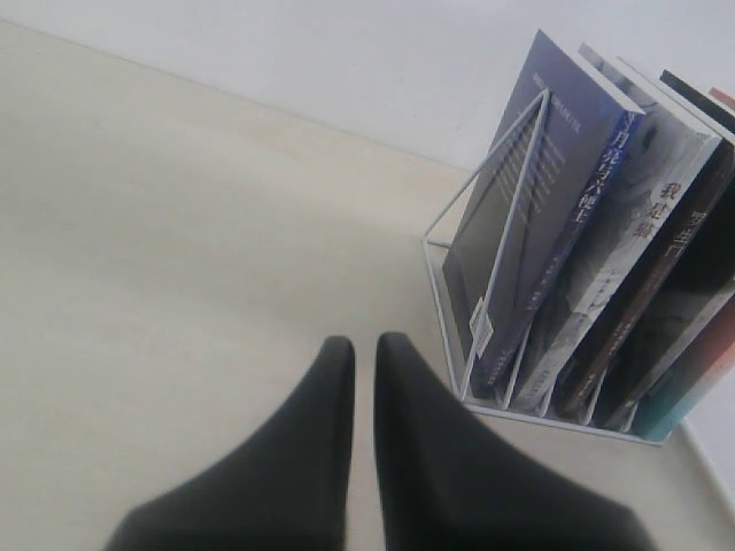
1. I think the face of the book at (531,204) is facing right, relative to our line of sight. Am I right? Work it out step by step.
Normal (right, down, forward): [-0.96, -0.18, -0.21]
Result: no
